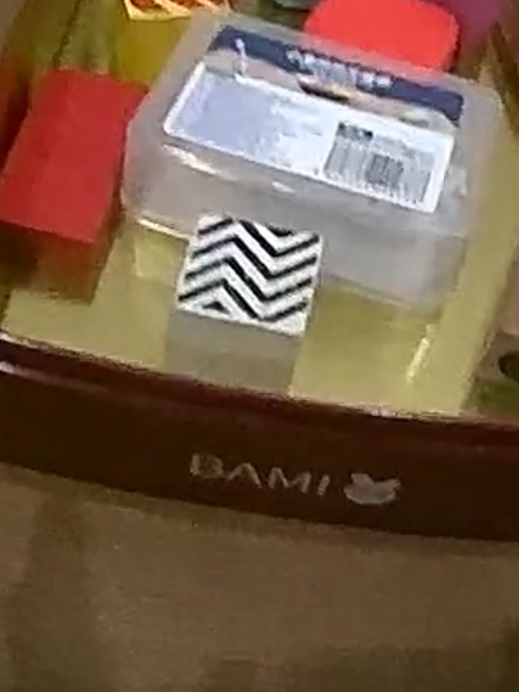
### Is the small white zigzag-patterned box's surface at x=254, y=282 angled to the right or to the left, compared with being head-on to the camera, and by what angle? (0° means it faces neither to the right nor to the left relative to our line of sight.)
right by 8 degrees

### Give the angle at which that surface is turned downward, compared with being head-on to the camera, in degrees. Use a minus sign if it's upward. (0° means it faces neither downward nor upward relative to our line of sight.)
-37

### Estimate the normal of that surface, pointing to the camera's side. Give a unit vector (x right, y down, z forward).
x=0.11, y=-0.54, z=-0.83

